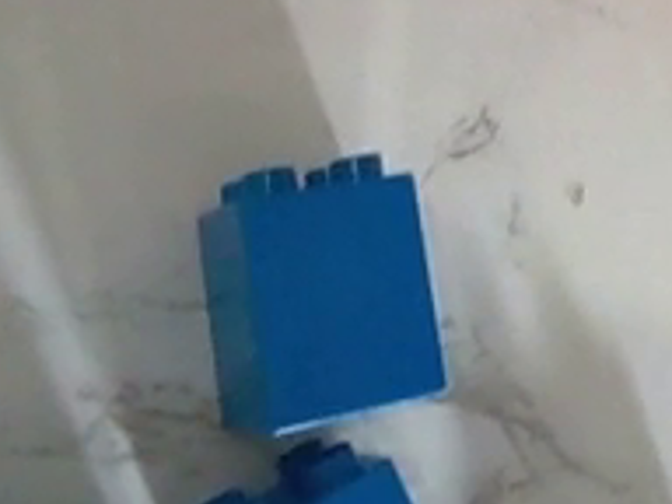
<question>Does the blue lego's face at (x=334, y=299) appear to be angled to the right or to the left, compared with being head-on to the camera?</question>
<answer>right</answer>
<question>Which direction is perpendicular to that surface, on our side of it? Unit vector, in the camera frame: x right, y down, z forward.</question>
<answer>(0.30, -0.08, -0.95)</answer>
